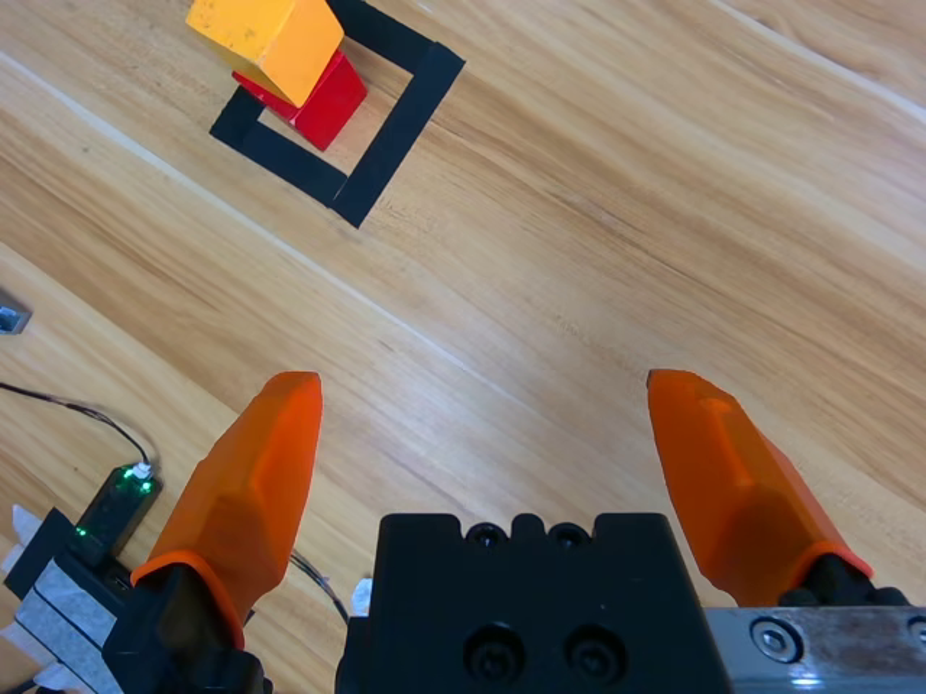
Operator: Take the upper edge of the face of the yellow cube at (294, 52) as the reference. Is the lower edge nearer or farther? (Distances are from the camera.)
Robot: Farther
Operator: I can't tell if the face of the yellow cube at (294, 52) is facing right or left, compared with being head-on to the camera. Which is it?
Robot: Right
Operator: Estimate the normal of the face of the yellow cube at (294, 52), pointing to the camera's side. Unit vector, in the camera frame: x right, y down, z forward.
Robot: x=0.80, y=0.56, z=-0.23
